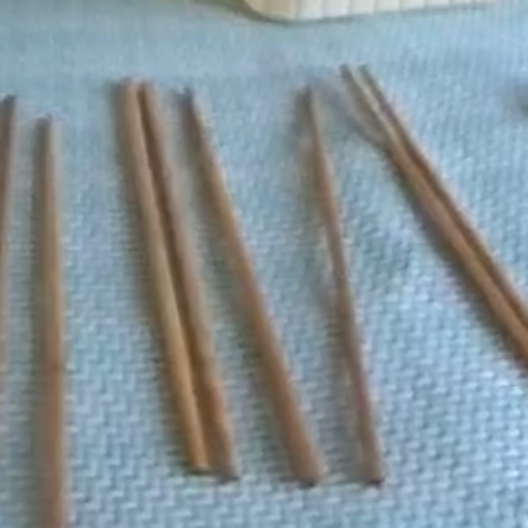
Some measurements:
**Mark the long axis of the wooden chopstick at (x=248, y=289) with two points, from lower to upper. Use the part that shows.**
(x=312, y=486) and (x=185, y=91)

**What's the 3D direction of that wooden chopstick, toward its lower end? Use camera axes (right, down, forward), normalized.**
(0.23, 0.68, -0.69)

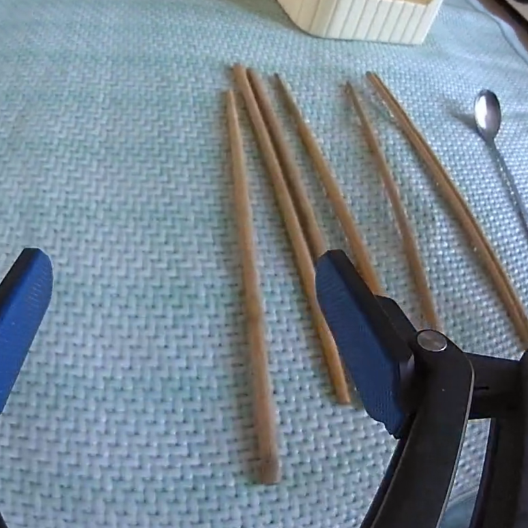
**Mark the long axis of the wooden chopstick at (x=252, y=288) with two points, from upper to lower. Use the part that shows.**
(x=227, y=90) and (x=267, y=484)

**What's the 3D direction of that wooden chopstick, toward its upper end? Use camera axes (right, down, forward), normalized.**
(-0.12, -0.89, 0.45)

